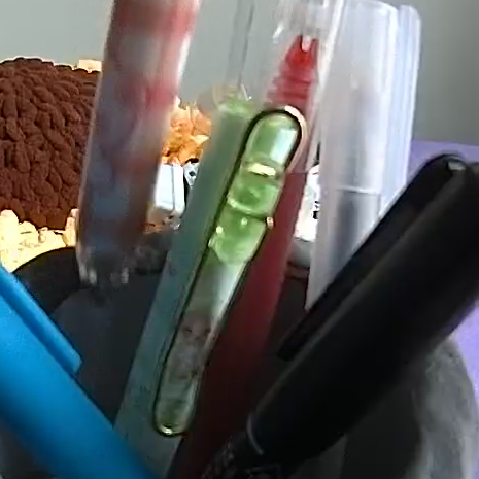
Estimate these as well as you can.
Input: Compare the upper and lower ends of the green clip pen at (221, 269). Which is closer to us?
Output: upper
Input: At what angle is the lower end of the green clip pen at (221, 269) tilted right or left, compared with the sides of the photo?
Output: 21 deg left
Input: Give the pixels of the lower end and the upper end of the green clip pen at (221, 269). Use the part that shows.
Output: (159, 433) and (284, 105)
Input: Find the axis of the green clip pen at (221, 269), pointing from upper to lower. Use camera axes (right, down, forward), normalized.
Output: x=-0.36, y=0.93, z=0.12
